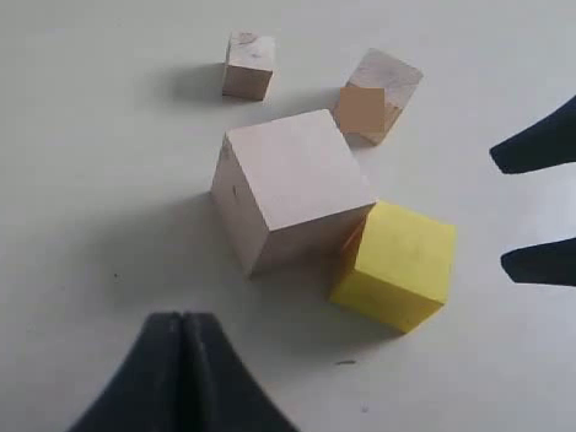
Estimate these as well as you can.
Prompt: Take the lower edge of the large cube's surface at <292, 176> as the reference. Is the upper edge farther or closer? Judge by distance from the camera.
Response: farther

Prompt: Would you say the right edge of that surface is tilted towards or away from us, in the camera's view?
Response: away

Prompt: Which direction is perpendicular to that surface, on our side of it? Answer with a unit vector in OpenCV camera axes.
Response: [0.26, -0.47, -0.85]

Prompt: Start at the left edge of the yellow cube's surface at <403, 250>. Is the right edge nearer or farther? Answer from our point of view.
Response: farther

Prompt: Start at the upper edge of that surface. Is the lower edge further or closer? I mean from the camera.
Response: closer

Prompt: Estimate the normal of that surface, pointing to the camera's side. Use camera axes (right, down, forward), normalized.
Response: [0.22, -0.47, -0.85]

